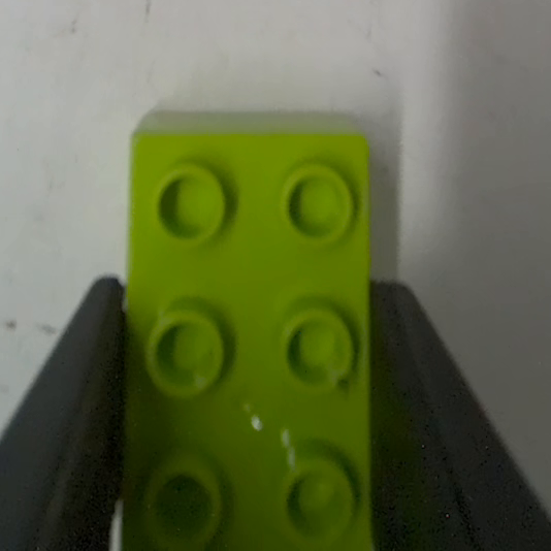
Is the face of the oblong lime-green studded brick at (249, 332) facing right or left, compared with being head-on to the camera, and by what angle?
2° right
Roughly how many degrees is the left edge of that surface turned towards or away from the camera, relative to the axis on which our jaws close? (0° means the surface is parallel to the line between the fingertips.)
2° towards
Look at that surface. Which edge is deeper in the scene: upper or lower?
lower
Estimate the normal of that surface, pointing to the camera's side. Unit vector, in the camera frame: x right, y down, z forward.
[0.08, 0.24, -0.97]
